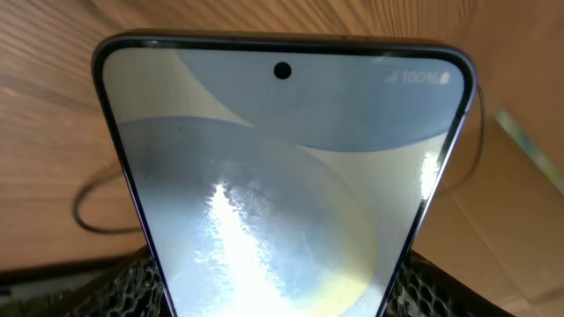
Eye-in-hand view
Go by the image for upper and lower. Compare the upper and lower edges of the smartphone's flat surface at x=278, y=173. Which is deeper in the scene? lower
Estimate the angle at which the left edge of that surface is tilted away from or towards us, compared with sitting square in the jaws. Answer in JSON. {"direction": "away", "degrees": 2}
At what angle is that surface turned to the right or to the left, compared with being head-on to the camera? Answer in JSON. {"direction": "left", "degrees": 3}
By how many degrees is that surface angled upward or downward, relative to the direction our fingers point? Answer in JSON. {"direction": "down", "degrees": 3}
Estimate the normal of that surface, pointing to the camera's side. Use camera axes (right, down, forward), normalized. x=-0.04, y=0.49, z=-0.87
